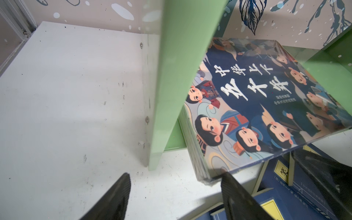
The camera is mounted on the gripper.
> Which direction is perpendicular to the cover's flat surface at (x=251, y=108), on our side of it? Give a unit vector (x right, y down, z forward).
(0.17, -0.54, -0.83)
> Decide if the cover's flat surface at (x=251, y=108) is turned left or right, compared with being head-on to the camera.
right
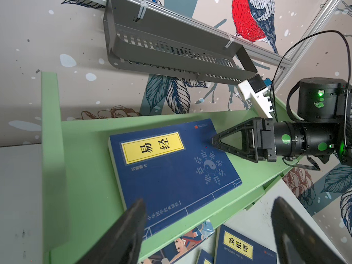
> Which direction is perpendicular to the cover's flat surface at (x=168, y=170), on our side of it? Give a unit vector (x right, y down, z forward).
(0.33, -0.59, -0.74)
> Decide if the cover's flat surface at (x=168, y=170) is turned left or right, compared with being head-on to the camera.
right
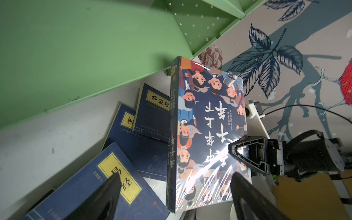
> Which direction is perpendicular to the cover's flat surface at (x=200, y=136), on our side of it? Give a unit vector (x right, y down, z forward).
(0.44, -0.21, -0.87)
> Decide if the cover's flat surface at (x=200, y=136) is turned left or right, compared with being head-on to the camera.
right
